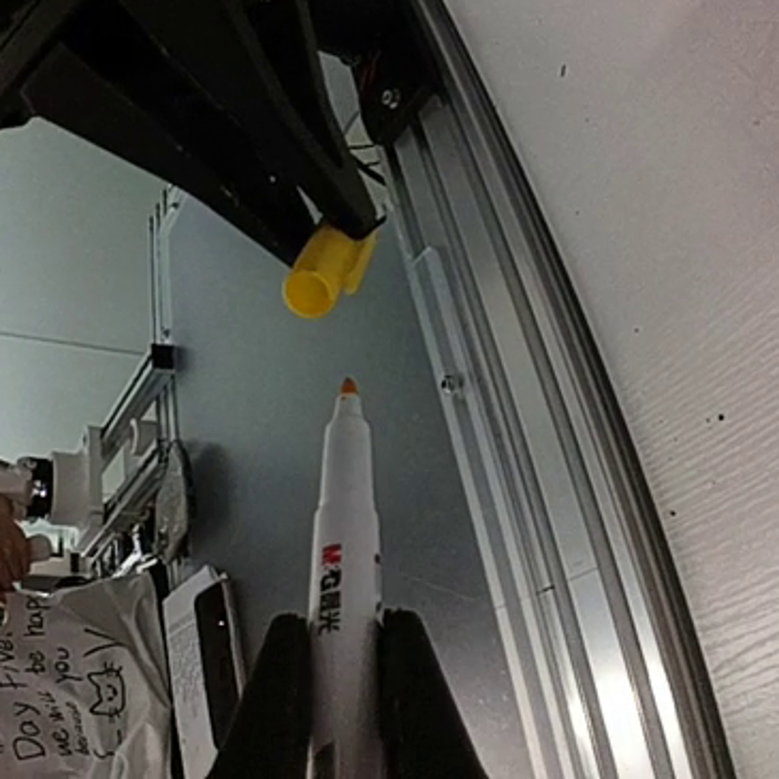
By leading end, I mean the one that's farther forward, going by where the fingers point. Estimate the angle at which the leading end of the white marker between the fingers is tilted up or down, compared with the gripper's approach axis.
0°
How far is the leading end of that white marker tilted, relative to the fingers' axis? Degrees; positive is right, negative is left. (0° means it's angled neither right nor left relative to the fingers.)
1
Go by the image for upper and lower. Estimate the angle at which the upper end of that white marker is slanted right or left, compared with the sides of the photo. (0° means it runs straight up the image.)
1° right
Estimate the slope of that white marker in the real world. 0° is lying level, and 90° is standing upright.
23°
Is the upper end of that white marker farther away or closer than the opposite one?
Farther away
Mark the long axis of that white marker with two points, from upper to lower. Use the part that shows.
x=348, y=380 and x=342, y=778
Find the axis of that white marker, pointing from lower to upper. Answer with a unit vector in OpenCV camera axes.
[-0.04, -0.58, 0.81]
